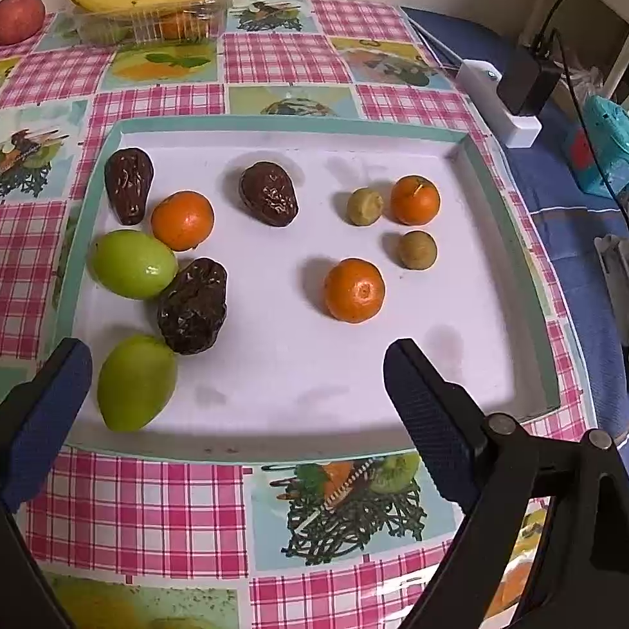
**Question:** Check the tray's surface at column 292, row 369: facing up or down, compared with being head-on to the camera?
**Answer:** up

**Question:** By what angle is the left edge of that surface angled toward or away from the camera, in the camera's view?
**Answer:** 8° toward the camera

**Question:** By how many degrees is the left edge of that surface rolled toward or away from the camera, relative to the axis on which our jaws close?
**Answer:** 0°

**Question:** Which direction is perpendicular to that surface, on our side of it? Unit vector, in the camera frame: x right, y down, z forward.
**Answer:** (0.17, -0.37, -0.91)

